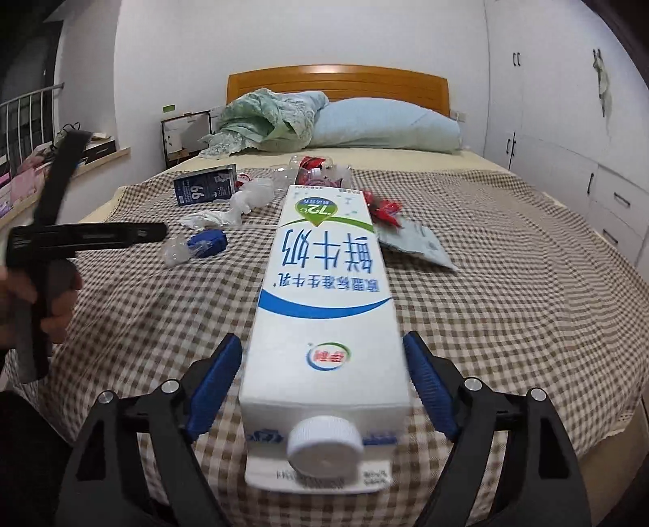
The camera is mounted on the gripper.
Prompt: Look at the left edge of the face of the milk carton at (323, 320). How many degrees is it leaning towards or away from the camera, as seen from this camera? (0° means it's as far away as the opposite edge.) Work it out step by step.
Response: Normal (right, down, forward): [0.07, -0.78, -0.63]
Result: towards by 5 degrees

